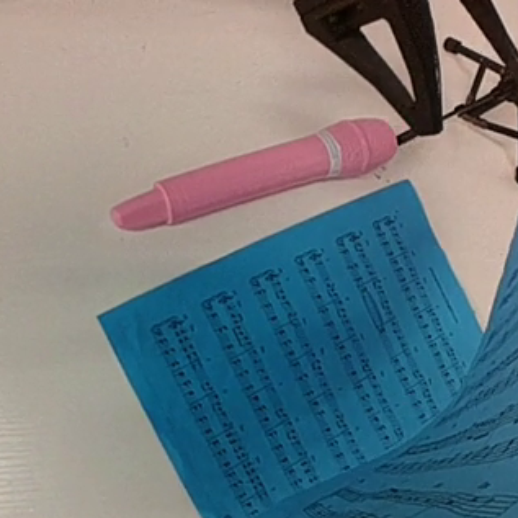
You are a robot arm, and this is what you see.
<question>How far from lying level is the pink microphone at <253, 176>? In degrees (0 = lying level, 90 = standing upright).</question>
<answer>5 deg</answer>
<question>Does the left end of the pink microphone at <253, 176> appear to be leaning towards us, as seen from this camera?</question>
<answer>yes</answer>
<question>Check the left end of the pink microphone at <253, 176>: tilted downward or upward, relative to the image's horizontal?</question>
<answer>downward</answer>
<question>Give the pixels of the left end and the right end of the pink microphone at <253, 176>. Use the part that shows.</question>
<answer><113, 222> and <396, 138></answer>
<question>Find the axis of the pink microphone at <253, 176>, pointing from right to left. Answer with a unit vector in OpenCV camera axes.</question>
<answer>[-0.88, 0.32, -0.36]</answer>
